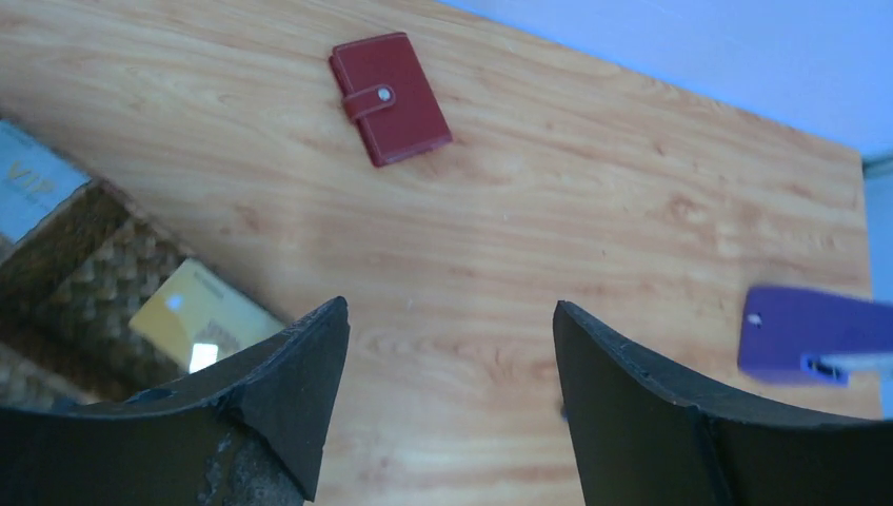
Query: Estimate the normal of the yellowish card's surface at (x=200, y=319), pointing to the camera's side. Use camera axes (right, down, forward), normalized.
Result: [0.34, -0.15, -0.93]
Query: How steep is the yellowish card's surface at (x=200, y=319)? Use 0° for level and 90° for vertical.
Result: 0°
